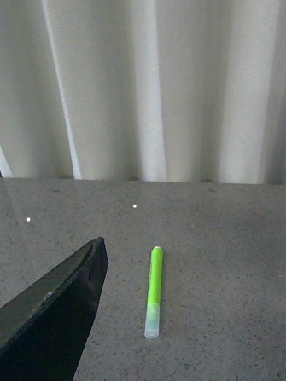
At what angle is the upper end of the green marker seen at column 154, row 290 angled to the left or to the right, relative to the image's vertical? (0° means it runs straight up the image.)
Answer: right by 4°
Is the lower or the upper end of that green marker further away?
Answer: upper
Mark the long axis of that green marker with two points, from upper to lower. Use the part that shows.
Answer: column 157, row 246 and column 151, row 337
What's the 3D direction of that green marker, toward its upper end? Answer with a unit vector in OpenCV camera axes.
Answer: x=0.08, y=-0.56, z=0.83
